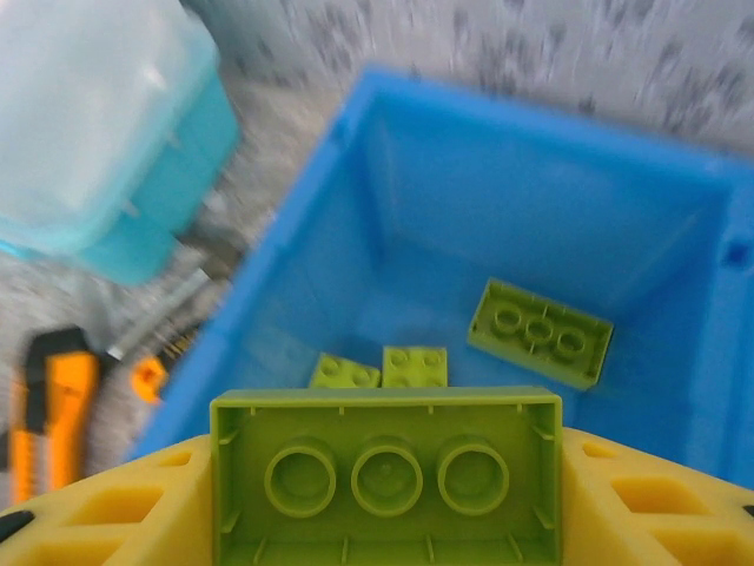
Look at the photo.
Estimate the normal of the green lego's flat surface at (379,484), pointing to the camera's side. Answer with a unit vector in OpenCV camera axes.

x=-0.02, y=-0.06, z=-1.00

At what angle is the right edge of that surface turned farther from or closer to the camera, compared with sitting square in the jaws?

0°

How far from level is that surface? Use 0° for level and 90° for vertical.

22°

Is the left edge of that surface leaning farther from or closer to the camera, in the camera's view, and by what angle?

farther from the camera by 1°

